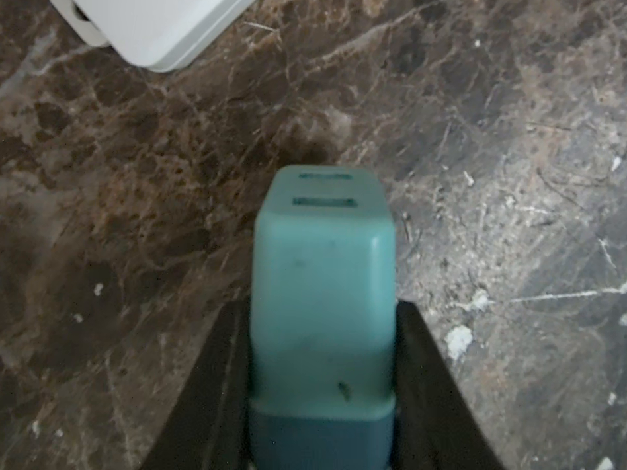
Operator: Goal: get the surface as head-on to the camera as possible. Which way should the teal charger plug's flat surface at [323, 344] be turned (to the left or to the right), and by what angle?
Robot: Turn it 1 degree right.
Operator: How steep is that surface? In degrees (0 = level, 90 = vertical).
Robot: 4 degrees.
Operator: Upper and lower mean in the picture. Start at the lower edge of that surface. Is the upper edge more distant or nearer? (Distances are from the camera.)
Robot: Nearer.
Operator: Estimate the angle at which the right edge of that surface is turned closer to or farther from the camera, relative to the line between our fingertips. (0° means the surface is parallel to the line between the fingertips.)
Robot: 1 degree closer.
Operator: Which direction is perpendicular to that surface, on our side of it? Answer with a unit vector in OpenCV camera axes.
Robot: (-0.03, 0.31, -0.95)
